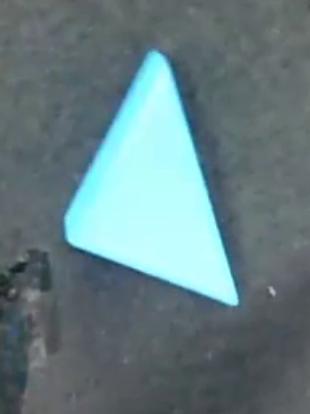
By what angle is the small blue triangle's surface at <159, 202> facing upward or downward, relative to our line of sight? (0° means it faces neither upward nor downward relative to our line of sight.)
24 deg downward.

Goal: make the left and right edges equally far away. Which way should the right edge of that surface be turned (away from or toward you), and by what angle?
Turn it 10 deg toward me.

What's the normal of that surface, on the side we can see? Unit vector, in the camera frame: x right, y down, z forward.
(0.15, 0.41, -0.90)

